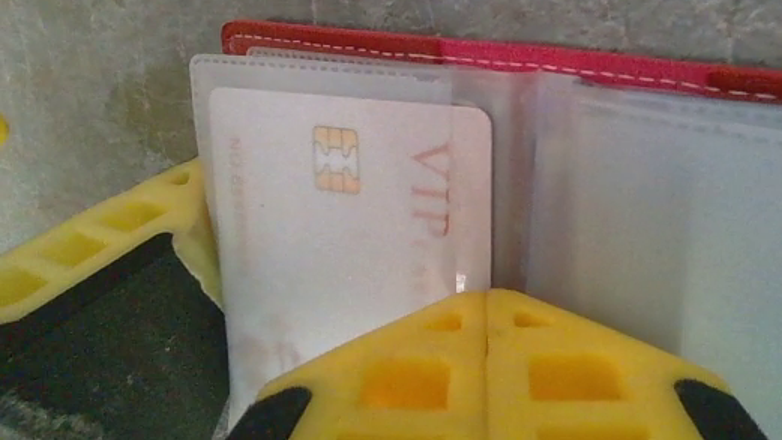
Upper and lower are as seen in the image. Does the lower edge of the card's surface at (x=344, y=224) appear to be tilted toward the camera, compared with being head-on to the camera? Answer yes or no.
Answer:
no
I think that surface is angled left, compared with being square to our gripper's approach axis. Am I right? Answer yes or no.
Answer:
yes
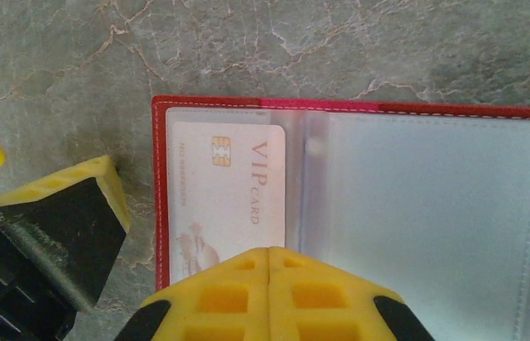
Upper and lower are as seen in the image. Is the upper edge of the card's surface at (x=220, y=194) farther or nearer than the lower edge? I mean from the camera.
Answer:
nearer
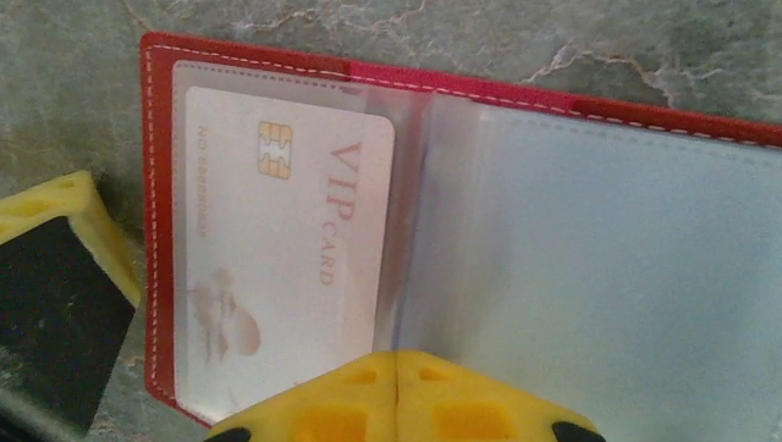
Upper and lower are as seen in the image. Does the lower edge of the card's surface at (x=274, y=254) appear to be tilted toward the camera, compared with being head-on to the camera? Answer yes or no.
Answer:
no
